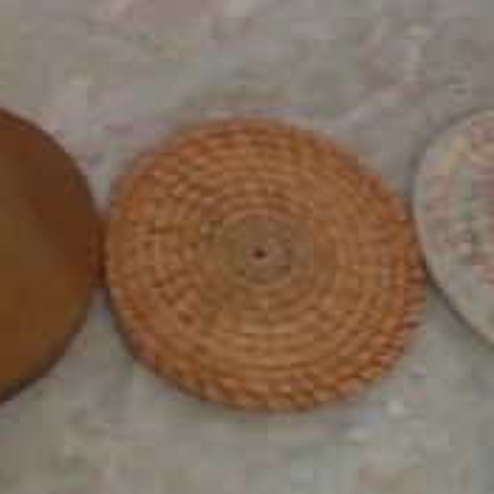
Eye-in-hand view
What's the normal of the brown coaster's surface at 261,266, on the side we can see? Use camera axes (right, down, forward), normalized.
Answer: x=0.16, y=-0.51, z=-0.85
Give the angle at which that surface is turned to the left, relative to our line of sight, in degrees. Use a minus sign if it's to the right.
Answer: -11
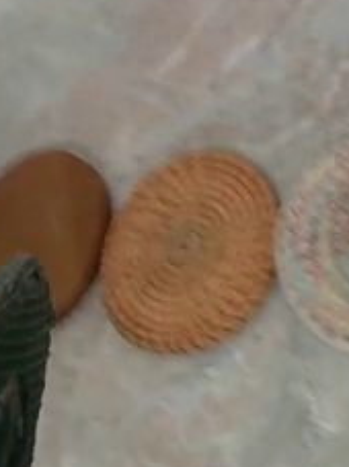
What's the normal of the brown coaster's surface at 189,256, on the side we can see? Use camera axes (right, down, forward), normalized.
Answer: x=-0.51, y=-0.33, z=-0.79
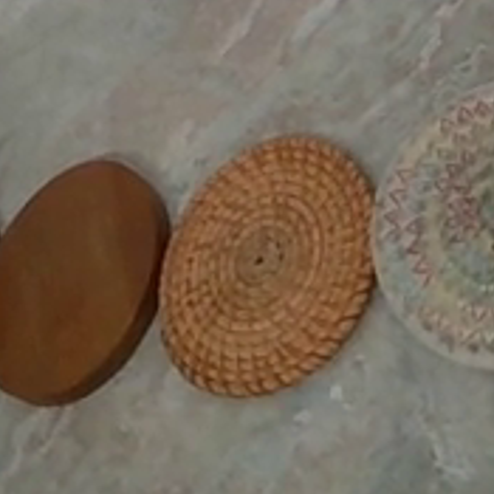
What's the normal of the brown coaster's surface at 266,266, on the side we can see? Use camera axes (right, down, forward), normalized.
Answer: x=-0.57, y=-0.39, z=-0.73
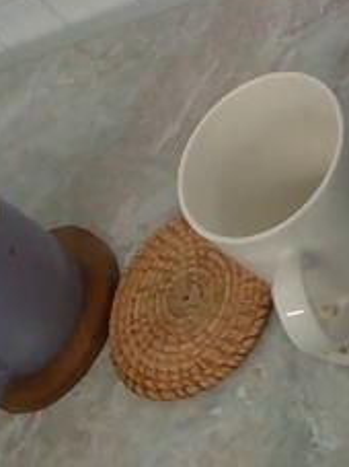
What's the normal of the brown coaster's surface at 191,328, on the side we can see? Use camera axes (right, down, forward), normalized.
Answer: x=-0.57, y=-0.44, z=-0.69
